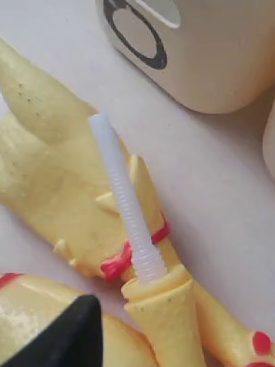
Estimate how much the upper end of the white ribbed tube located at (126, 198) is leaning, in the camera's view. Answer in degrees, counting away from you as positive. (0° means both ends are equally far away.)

-1

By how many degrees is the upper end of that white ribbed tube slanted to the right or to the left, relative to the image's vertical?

18° to the left

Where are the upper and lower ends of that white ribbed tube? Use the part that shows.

(98, 113) and (153, 280)

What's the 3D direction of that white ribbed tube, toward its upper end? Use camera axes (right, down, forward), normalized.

[-0.31, -0.95, 0.01]

